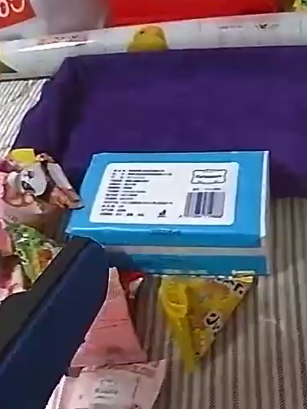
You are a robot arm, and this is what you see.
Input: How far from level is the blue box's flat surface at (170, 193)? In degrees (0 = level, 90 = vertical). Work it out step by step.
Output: Normal (right, down, forward): (-0.23, -0.63, -0.74)
Up: (-0.22, -0.66, -0.72)
Result: 2°
